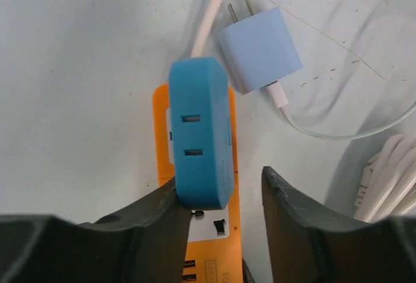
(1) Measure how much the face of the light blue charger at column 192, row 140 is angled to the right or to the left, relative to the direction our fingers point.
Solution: 1 deg right.
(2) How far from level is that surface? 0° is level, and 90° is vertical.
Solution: 7 deg.
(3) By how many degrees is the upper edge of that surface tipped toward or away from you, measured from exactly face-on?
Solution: 6 deg toward.
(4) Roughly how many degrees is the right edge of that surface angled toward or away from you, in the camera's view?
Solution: 7 deg toward.
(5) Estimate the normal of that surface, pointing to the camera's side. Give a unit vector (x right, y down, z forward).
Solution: x=-0.07, y=0.11, z=-0.99
